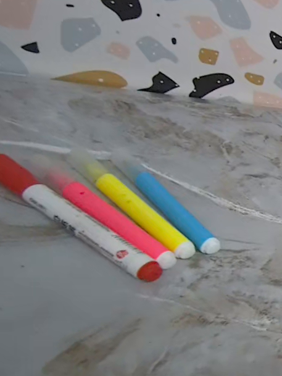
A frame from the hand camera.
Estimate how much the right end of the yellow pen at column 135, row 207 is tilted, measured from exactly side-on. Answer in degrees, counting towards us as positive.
44

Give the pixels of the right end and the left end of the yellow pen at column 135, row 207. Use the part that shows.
column 191, row 256 and column 69, row 151

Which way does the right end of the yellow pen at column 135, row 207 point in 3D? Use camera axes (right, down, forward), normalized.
(0.49, 0.53, -0.69)

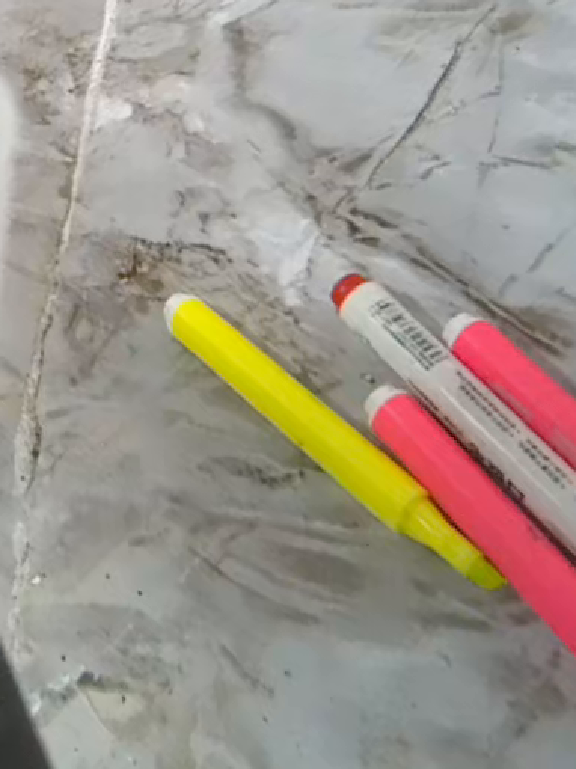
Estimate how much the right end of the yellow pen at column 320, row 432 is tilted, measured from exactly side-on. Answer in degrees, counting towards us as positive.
21

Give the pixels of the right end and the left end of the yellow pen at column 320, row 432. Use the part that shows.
column 500, row 588 and column 169, row 300

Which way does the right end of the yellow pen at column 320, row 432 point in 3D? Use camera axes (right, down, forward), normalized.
(0.71, 0.58, -0.39)

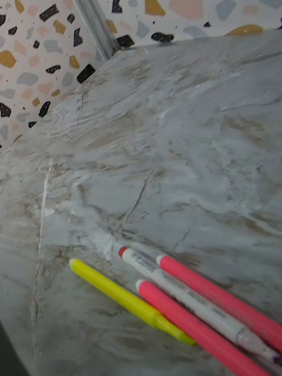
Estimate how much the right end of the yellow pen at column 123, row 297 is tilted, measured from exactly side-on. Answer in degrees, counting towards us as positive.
30

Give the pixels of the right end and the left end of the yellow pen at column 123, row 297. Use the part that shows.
column 194, row 345 and column 69, row 260

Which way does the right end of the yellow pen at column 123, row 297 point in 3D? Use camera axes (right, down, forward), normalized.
(0.82, 0.21, -0.52)

